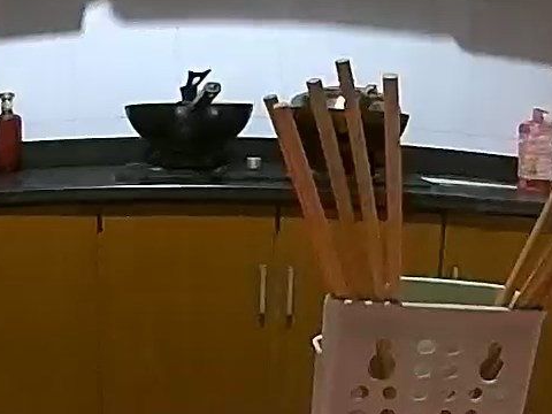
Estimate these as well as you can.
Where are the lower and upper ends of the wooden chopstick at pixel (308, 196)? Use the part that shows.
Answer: (339, 298) and (273, 95)
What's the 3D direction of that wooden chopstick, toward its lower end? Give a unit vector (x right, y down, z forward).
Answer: (0.29, 0.82, 0.49)
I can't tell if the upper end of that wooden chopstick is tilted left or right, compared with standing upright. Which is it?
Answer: Left.
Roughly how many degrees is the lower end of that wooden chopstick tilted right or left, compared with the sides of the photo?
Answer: Right by 18 degrees.
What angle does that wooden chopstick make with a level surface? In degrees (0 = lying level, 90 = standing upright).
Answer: 58 degrees.
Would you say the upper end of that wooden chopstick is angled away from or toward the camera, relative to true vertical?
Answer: Toward.
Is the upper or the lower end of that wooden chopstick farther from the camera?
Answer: Lower.
